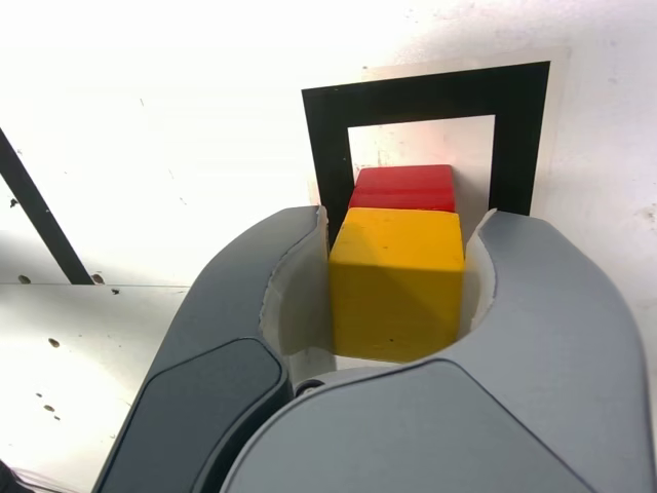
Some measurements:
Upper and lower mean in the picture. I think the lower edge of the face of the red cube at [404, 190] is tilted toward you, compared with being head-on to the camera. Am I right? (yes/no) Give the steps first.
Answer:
Normal (right, down, forward): x=-0.12, y=-0.85, z=-0.52
Result: Yes
